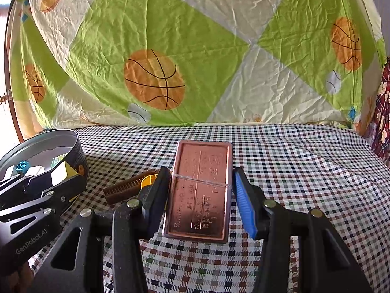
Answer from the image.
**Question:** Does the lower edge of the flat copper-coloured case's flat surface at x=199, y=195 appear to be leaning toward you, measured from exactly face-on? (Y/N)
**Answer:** Y

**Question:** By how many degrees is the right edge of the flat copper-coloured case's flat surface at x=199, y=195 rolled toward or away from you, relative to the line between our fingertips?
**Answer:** 2° toward.

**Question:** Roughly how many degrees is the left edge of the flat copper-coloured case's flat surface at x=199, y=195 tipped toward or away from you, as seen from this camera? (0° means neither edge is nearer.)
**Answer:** 2° away.

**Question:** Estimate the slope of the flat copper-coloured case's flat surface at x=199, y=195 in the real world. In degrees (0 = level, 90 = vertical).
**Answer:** 29°.

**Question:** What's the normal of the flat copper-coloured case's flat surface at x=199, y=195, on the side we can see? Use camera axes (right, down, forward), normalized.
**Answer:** x=-0.06, y=-0.51, z=-0.86

